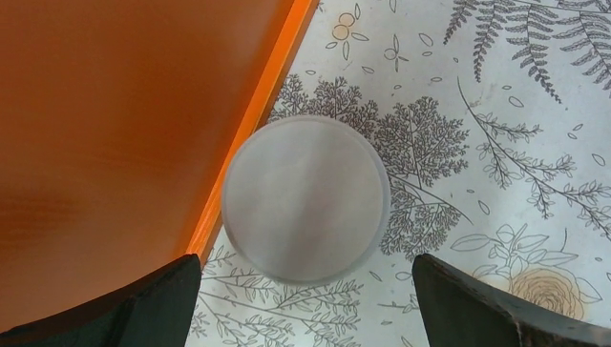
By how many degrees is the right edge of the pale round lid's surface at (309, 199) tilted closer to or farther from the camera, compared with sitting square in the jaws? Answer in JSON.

{"direction": "closer", "degrees": 8}

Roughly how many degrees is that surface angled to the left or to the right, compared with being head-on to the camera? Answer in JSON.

{"direction": "left", "degrees": 9}

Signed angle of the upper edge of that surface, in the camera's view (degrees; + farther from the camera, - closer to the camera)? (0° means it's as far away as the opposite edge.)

5

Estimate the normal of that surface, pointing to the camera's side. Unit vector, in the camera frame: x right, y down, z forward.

x=-0.16, y=-0.15, z=-0.98

